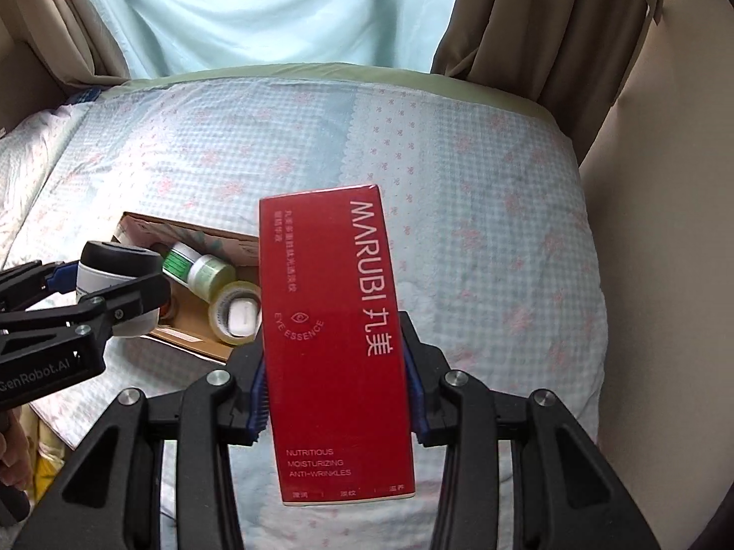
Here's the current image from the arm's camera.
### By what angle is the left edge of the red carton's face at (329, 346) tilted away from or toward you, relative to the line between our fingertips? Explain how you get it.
Normal (right, down, forward): (0.03, -0.19, -0.98)
Line between the fingertips: (0.99, 0.00, 0.11)
Result: 4 degrees away from me.

